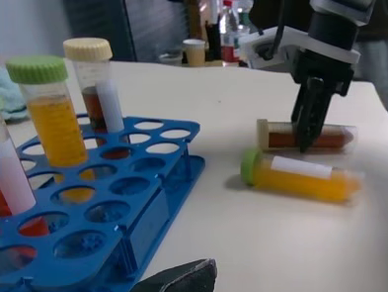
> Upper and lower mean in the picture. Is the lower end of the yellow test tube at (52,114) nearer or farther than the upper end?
Farther
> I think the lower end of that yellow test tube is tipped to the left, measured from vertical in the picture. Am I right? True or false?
False
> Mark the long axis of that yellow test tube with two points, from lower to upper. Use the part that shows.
(69,166) and (33,55)
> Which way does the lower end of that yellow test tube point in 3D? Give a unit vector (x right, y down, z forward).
(0.07, 0.91, 0.40)
